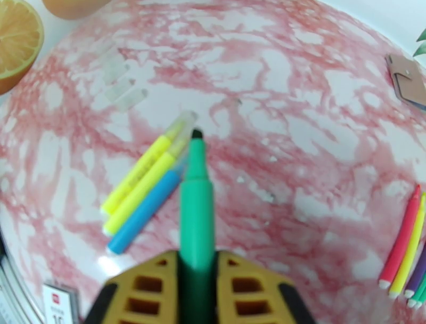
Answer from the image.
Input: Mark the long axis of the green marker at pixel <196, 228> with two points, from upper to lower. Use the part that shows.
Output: <198, 129> and <195, 323>
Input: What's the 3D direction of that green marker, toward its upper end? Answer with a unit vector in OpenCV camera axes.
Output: [-0.01, -0.92, 0.38]
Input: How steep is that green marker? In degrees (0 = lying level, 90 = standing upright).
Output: 0 degrees
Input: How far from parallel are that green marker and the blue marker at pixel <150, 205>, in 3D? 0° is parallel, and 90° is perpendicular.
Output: 37 degrees
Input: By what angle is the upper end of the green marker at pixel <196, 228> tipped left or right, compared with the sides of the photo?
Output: 1 degree right
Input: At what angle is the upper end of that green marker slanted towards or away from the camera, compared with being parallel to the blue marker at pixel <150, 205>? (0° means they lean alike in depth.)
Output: 4 degrees away
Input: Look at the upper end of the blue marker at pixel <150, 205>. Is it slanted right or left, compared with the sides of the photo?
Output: Right
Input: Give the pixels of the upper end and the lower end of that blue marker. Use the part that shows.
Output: <190, 156> and <112, 252>
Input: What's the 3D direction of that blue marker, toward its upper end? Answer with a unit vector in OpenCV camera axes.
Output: [0.59, -0.75, 0.30]
